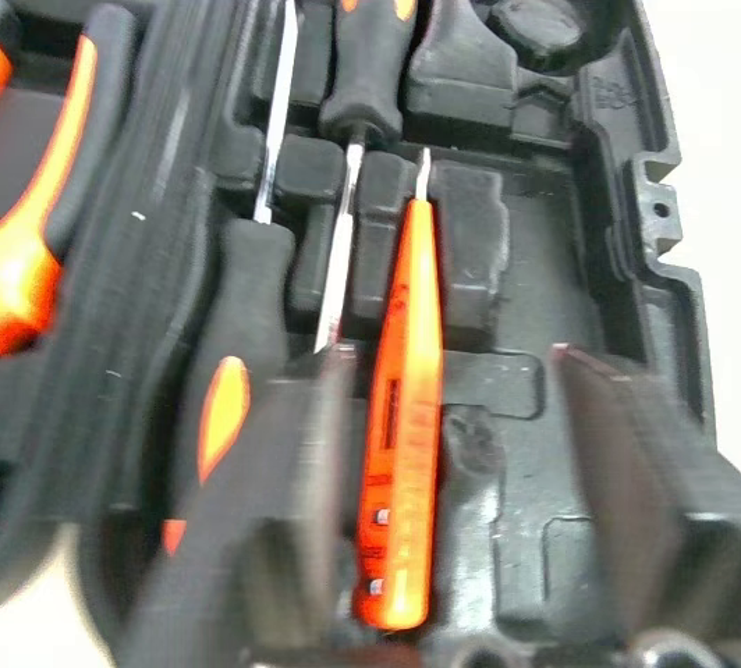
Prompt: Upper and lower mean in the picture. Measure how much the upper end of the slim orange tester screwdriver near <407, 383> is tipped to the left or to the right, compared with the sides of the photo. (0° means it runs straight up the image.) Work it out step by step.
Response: Ends: upper <423, 150>; lower <389, 632>
Result: 4° to the right

